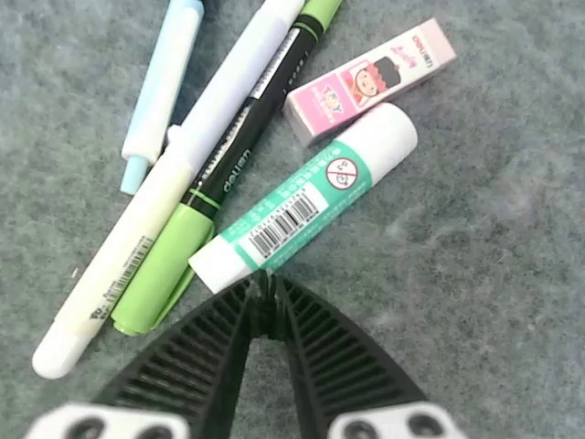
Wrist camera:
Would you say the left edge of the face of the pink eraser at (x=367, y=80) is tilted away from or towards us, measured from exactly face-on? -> towards
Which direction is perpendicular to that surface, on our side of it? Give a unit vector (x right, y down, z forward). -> x=0.19, y=-0.05, z=-0.98
